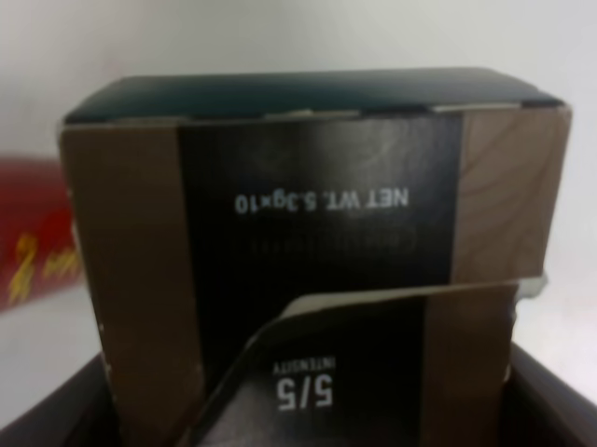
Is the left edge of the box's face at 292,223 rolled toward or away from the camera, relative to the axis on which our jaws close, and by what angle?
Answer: 4° toward
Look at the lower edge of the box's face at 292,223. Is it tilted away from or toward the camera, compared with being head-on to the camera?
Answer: away
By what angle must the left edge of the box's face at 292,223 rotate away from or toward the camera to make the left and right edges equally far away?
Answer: turn it 5° away from the camera
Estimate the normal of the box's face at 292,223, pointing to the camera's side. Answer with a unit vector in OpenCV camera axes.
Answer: x=0.09, y=0.36, z=-0.93
